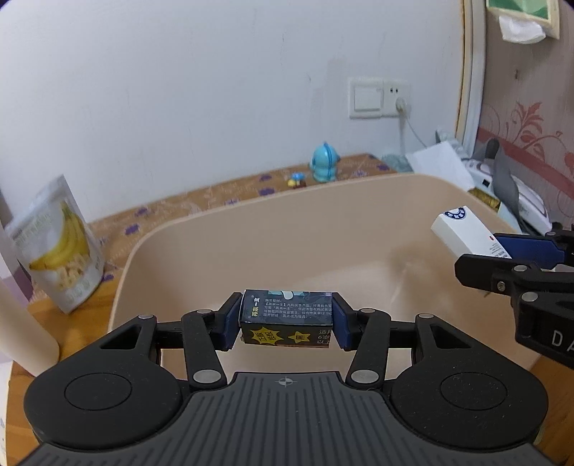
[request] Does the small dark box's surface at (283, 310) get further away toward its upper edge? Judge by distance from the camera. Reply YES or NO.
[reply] YES
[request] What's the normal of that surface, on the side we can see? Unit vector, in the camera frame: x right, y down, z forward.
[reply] (0.01, -0.73, -0.68)
